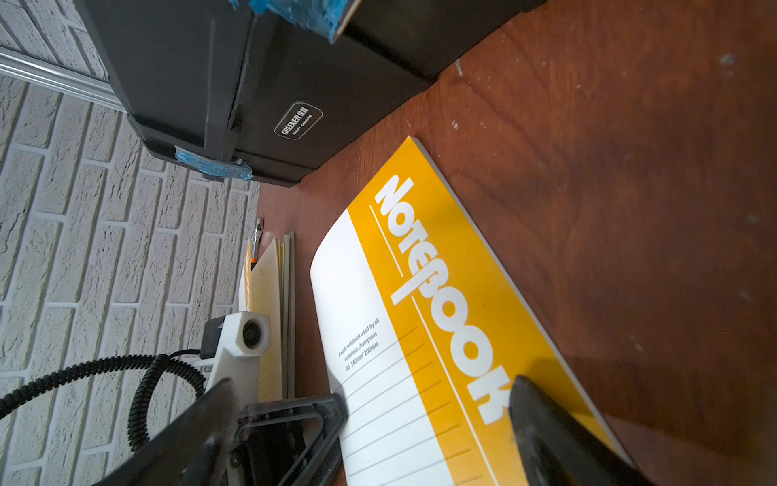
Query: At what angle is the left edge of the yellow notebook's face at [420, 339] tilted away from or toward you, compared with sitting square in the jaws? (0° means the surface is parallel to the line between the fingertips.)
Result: Away by 54°
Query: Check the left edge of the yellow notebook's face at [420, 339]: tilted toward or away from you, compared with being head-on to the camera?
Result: Away
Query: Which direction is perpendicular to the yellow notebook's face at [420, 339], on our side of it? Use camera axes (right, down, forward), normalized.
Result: [-0.78, -0.15, -0.61]
